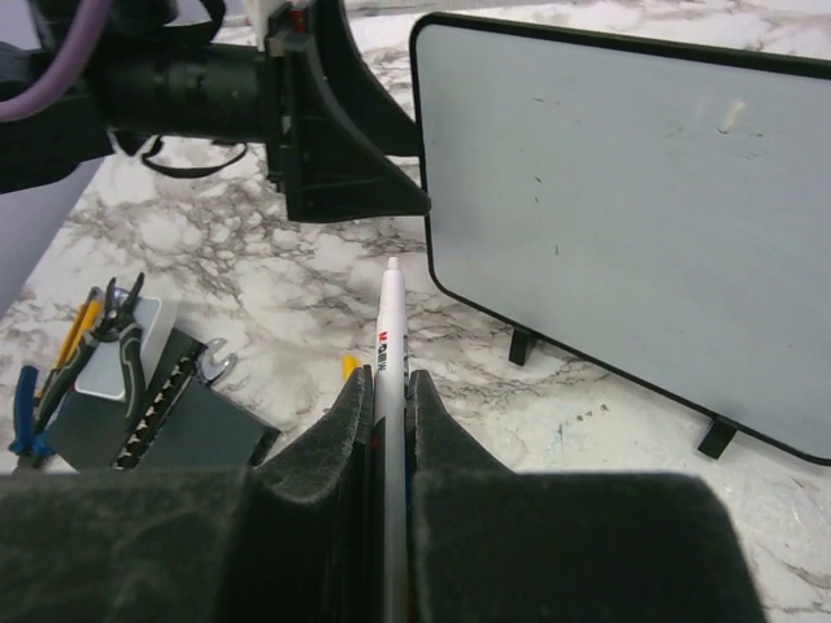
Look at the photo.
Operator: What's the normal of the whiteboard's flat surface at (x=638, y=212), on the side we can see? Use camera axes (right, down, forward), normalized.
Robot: (-0.62, 0.58, -0.52)
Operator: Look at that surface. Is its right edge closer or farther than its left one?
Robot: closer
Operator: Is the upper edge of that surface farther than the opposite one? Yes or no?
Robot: no
